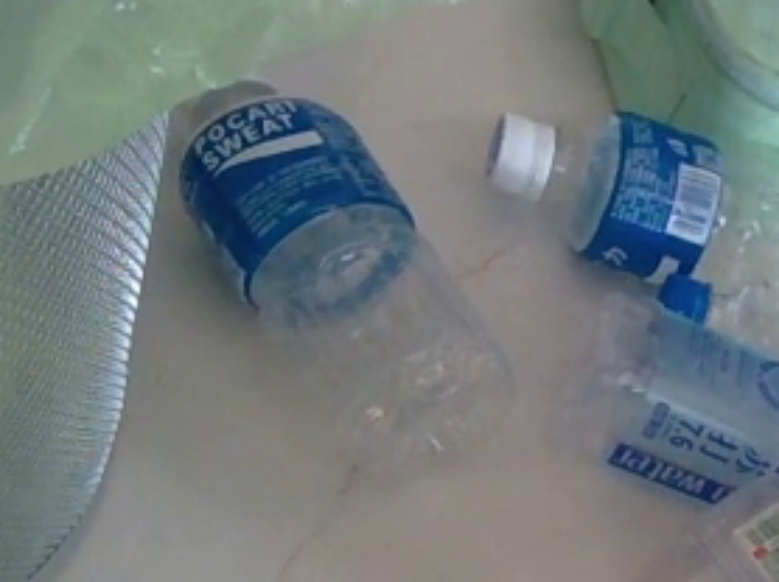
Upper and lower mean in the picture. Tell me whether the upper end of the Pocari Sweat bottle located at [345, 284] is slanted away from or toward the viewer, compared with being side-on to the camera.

away from the viewer

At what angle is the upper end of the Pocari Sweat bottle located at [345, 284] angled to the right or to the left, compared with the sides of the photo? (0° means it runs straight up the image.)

to the left by 34°

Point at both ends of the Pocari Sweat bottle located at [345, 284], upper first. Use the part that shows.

[215, 90] and [458, 451]

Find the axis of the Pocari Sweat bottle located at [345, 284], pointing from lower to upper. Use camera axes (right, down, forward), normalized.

[-0.50, -0.82, 0.27]

